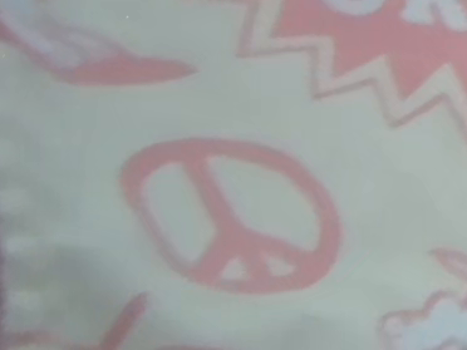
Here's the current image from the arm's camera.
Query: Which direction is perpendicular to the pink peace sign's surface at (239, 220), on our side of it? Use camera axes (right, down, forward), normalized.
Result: x=-0.57, y=0.69, z=-0.44
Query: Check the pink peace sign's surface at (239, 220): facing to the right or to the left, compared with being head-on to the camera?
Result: to the left
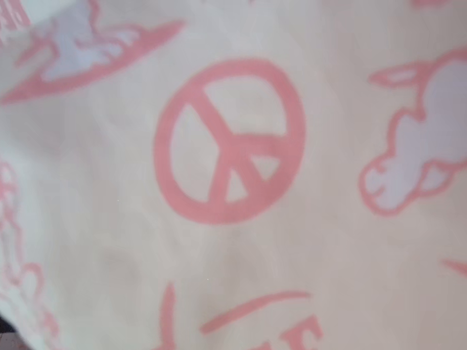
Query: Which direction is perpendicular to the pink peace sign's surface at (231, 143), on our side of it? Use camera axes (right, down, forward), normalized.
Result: x=-0.35, y=-0.39, z=-0.85
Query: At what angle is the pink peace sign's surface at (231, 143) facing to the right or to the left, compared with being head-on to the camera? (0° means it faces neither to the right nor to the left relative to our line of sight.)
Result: to the left by 23°
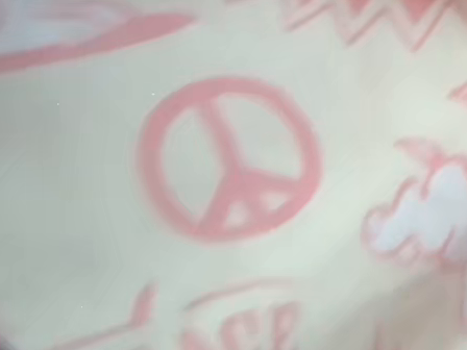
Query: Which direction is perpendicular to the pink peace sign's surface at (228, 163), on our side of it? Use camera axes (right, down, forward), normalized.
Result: x=-0.43, y=0.44, z=-0.79
